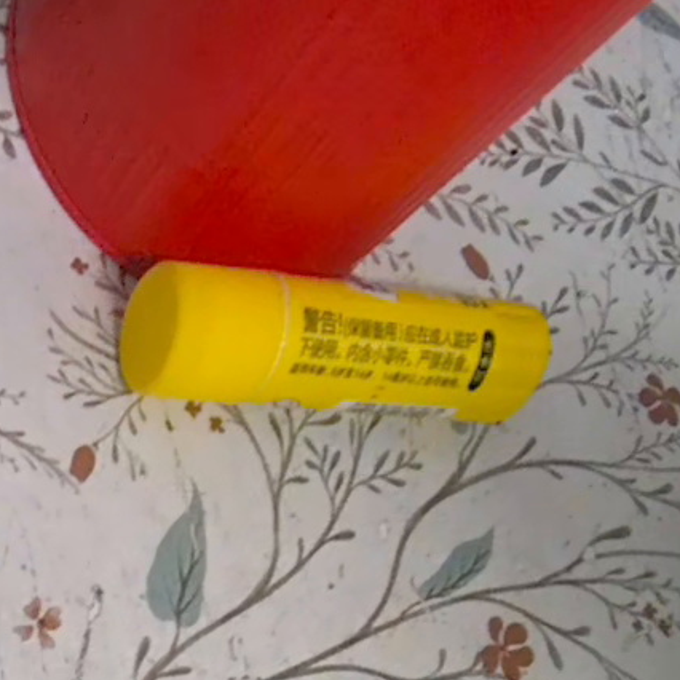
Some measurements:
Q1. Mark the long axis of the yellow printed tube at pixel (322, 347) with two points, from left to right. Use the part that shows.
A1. (122, 330) and (548, 367)

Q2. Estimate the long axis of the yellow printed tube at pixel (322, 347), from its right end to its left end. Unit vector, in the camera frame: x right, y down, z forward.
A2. x=-0.77, y=-0.14, z=-0.62

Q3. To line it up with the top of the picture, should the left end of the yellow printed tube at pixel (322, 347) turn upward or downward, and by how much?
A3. turn it 5 deg downward

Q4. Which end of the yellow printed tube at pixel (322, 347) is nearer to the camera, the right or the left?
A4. the left end

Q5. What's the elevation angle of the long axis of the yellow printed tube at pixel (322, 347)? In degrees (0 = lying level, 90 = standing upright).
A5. 0 deg

